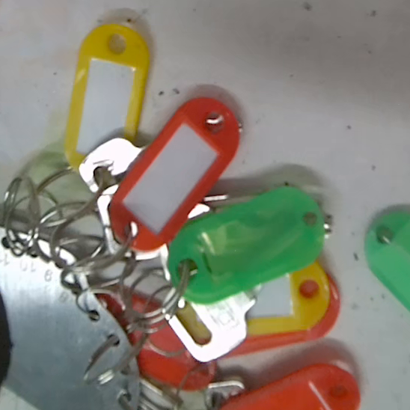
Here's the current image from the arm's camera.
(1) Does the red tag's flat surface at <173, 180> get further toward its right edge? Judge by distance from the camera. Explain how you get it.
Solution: Normal (right, down, forward): (-0.12, 0.25, -0.96)
Result: Nope
